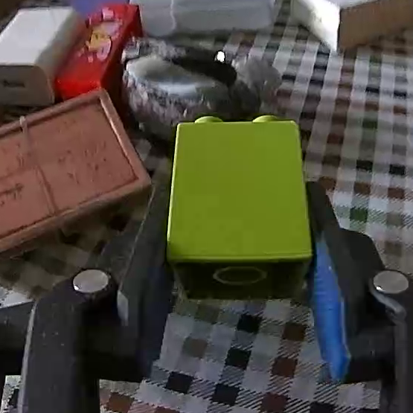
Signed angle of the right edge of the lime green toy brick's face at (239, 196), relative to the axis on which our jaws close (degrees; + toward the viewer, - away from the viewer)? 2
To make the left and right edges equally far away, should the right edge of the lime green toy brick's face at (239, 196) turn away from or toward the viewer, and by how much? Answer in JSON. {"turn": "away", "degrees": 2}
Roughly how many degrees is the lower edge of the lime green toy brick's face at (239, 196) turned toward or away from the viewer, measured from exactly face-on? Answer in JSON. {"direction": "toward", "degrees": 26}
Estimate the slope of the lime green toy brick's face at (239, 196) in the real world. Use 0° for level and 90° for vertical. 11 deg.
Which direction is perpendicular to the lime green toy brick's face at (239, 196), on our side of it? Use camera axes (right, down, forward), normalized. x=-0.09, y=-0.43, z=-0.90
